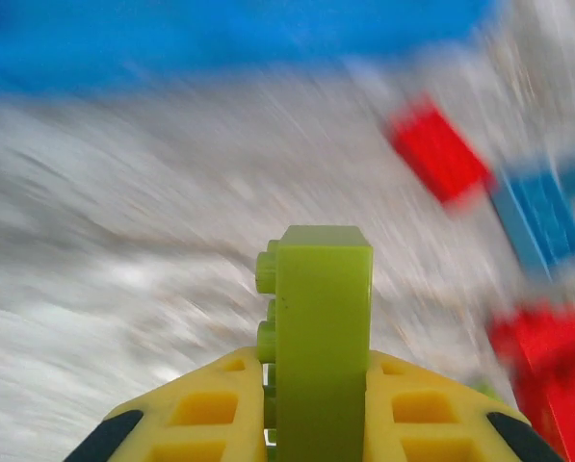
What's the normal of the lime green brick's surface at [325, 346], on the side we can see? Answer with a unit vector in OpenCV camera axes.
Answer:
x=-0.07, y=0.09, z=-0.99
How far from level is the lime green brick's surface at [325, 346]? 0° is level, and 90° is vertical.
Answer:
17°
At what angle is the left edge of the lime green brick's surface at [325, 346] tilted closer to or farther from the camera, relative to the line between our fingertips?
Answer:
0°
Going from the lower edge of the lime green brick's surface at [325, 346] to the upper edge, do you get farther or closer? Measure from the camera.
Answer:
closer
